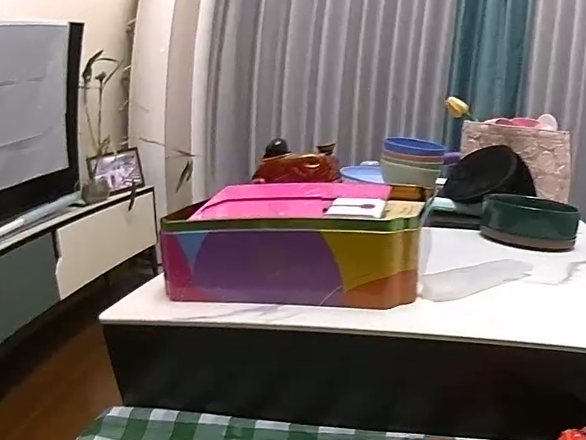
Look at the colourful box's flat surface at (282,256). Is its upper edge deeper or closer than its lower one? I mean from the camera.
Closer

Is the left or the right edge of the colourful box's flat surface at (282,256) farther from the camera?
Left

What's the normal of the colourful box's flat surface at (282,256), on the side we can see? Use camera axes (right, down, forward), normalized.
x=-0.34, y=0.17, z=-0.93

